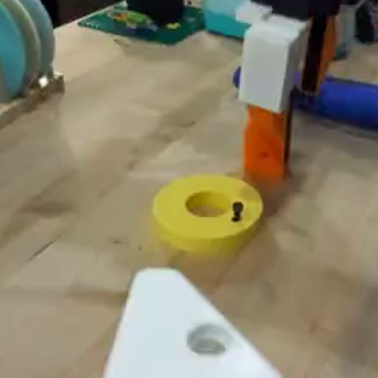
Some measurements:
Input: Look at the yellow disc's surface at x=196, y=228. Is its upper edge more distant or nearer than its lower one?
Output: More distant.
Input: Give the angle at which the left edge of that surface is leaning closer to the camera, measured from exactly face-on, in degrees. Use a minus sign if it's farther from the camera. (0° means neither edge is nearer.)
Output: -3
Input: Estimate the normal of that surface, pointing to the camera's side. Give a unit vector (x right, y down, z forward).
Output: (-0.03, -0.82, -0.57)
